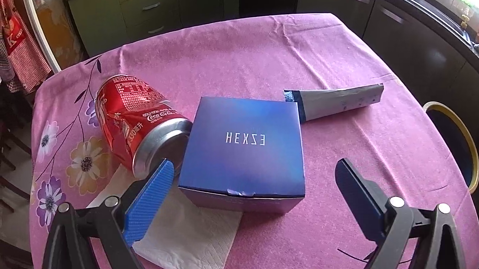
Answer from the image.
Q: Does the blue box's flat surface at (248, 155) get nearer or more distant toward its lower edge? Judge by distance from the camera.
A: Nearer.
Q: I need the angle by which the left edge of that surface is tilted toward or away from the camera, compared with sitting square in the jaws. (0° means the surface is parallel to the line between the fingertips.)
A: Toward by 1 degree.
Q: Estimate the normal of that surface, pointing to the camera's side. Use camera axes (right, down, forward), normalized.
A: [-0.02, -0.54, -0.84]
